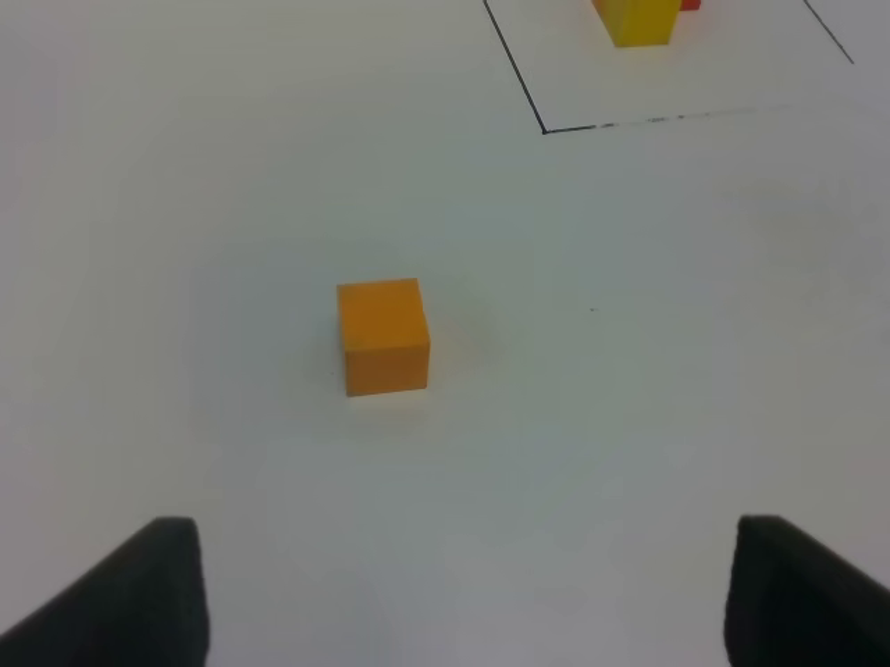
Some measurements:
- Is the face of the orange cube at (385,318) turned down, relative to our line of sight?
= No
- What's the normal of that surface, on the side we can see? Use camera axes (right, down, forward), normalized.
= x=0.03, y=-0.55, z=-0.83
